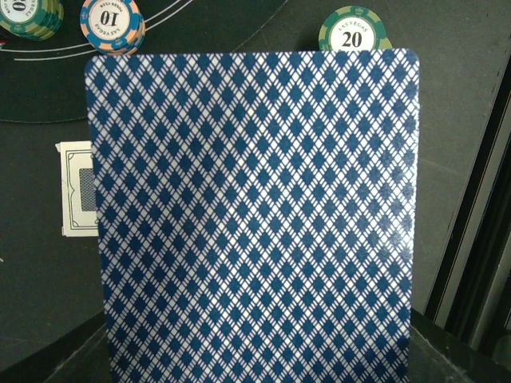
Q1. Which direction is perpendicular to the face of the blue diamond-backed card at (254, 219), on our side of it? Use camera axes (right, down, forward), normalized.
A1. [0.00, 0.13, -0.99]

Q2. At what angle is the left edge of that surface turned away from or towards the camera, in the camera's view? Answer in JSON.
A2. {"direction": "none", "degrees": 0}

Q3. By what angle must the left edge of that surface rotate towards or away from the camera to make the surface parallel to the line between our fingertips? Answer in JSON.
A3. {"turn": "away", "degrees": 1}

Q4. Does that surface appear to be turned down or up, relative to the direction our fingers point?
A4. up

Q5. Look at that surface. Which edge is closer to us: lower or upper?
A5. the upper edge

